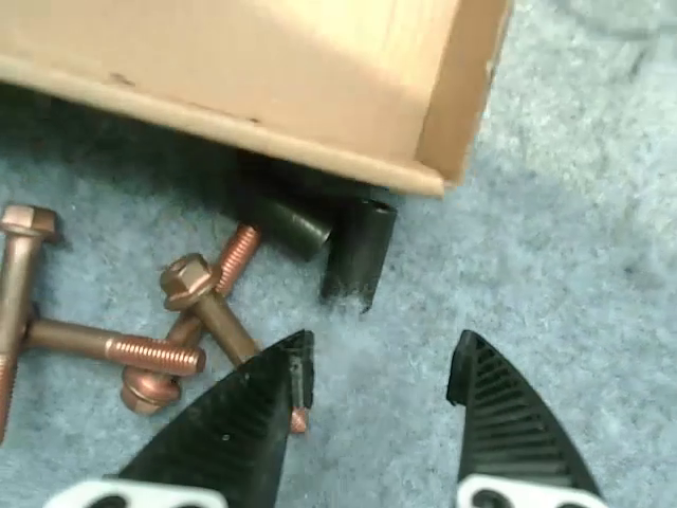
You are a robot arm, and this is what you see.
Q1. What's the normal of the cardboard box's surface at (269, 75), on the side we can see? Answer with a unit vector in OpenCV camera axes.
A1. x=0.01, y=0.20, z=-0.98

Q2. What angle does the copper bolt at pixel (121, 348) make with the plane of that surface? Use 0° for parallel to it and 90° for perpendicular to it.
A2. 8°

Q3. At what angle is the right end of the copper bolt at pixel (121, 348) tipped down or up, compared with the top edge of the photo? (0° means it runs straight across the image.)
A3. down by 12°

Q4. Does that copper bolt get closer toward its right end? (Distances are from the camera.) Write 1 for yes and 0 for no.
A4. 1

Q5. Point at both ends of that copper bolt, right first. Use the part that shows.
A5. (204, 365) and (28, 328)

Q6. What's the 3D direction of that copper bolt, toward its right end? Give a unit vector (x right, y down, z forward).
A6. x=0.98, y=0.19, z=-0.10

